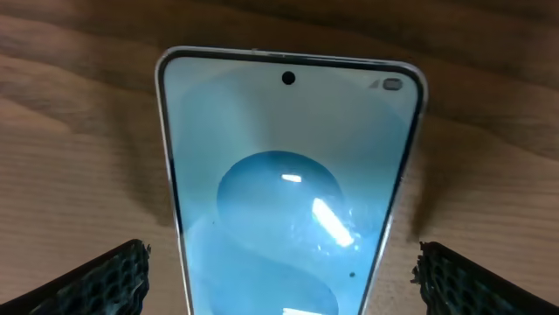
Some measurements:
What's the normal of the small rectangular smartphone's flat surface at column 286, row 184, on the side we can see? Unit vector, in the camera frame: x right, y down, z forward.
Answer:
[-0.07, 0.43, -0.90]
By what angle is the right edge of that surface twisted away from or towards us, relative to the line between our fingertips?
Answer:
towards us by 3°
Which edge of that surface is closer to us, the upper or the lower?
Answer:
the upper edge
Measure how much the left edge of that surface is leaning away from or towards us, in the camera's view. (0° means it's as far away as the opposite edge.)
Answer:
away from us by 3°
